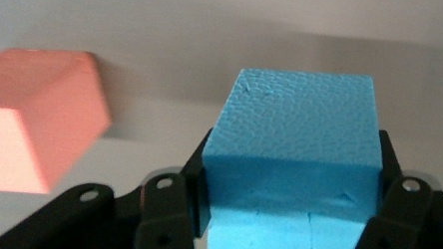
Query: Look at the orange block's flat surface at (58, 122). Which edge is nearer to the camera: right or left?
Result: Left
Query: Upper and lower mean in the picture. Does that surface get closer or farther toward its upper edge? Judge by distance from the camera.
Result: Closer
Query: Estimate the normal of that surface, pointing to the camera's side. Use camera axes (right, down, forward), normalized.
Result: (0.94, 0.09, -0.32)
